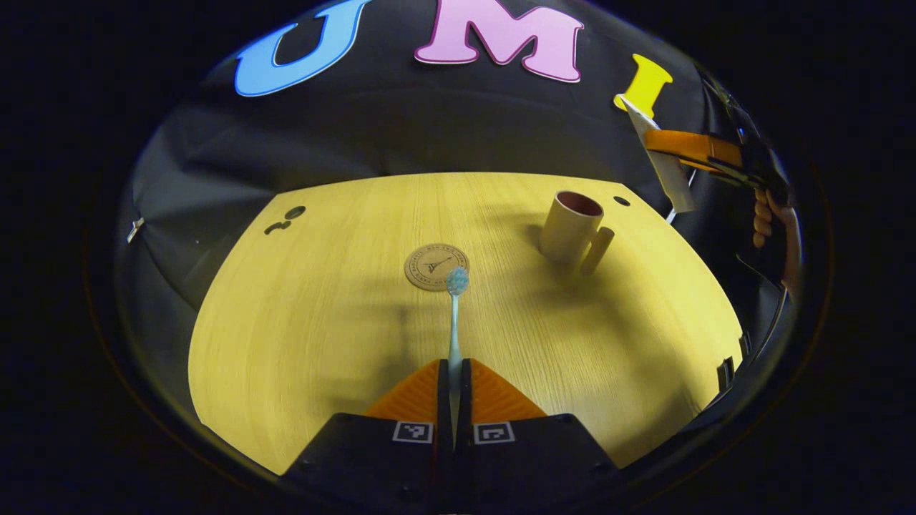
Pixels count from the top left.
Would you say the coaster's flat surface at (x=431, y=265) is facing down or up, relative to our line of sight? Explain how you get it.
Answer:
Normal (right, down, forward): x=0.03, y=-0.68, z=-0.73
Result: up
